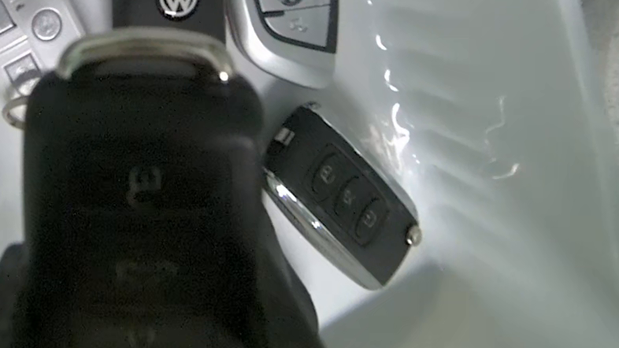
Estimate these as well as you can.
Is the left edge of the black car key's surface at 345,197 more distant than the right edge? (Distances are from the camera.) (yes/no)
No.
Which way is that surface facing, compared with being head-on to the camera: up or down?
Down.
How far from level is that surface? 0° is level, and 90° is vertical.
5 degrees.
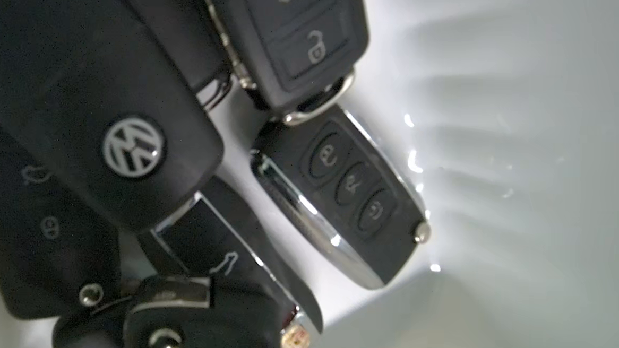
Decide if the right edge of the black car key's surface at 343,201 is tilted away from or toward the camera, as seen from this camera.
Away.
